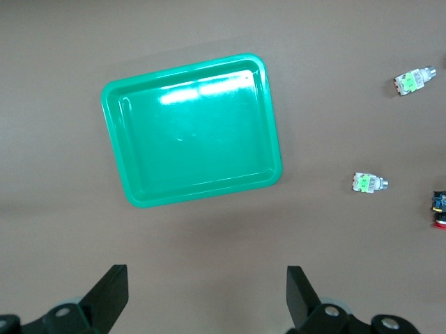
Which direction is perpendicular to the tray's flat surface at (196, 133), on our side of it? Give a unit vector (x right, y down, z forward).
(-0.05, 0.16, -0.99)
